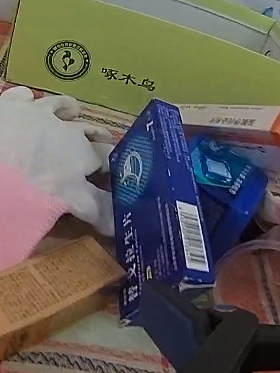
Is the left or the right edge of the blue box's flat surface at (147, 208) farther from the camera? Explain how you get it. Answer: Normal (right, down, forward): x=-0.80, y=-0.28, z=-0.54
Result: left
